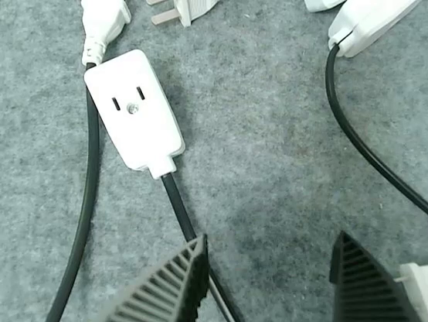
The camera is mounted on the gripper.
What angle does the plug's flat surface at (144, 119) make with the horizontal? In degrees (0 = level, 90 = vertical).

14 deg

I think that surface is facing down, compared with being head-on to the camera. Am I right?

nope

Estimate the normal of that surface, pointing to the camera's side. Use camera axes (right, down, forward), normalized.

(-0.05, -0.08, -1.00)

